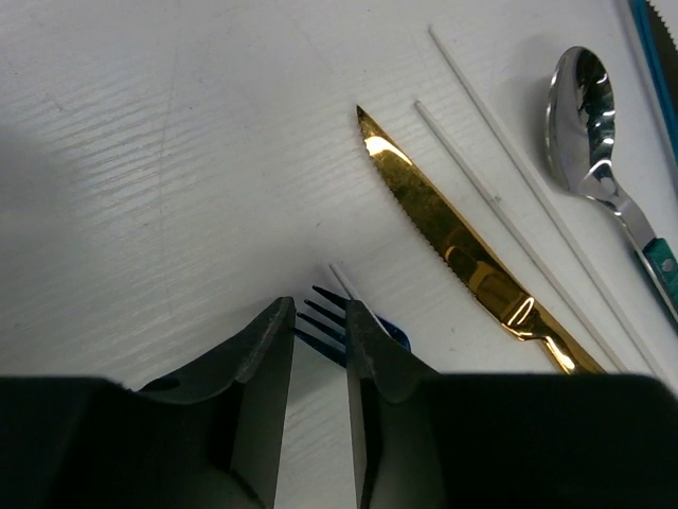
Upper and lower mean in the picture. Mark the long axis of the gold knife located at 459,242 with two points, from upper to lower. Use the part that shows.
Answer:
347,118 and 584,384
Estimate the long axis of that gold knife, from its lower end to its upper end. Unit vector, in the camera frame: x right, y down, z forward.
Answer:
x=-0.69, y=-0.68, z=-0.24
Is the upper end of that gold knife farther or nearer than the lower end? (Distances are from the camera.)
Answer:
Nearer
